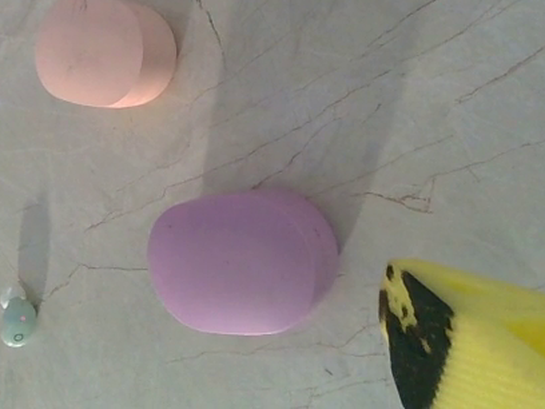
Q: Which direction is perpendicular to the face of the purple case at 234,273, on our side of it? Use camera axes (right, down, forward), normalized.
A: [-0.46, 0.15, -0.88]
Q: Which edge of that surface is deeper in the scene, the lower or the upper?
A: lower
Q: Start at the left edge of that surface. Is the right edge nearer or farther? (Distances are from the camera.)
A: nearer
